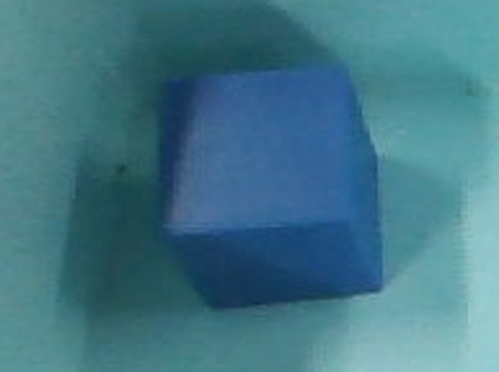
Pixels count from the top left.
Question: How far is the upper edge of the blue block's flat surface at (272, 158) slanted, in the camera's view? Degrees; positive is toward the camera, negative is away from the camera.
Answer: -30

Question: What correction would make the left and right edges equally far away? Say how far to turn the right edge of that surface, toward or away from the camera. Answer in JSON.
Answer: {"turn": "away", "degrees": 14}

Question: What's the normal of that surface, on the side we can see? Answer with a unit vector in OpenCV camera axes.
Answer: x=-0.22, y=-0.47, z=-0.86

